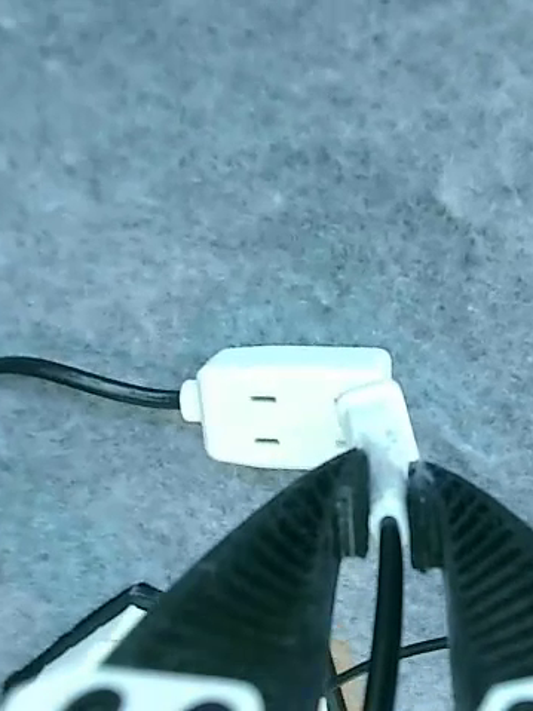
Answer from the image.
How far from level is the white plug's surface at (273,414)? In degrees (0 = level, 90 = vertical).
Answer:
2°
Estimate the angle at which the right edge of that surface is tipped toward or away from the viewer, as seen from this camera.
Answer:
toward by 18°
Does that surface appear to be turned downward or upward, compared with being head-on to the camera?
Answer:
down
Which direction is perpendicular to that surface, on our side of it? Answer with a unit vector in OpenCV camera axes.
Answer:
[-0.29, 0.36, -0.89]
